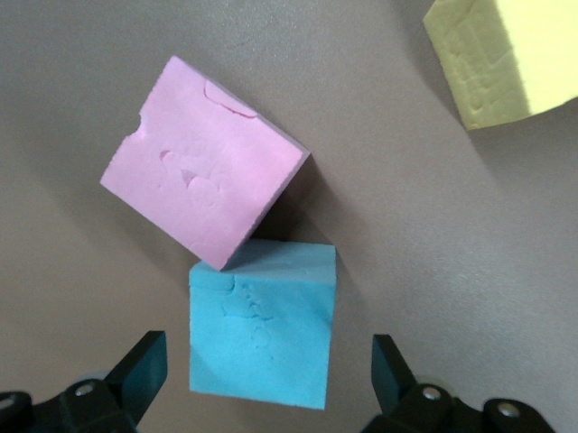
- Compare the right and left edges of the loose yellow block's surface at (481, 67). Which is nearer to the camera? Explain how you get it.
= Normal (right, down, forward): (-0.90, 0.39, 0.17)
Result: the right edge
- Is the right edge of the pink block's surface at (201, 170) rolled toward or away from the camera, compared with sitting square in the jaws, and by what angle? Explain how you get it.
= Normal (right, down, forward): (-0.12, 0.17, -0.98)
Line between the fingertips: (1.00, -0.02, -0.01)
Result: toward the camera by 7°
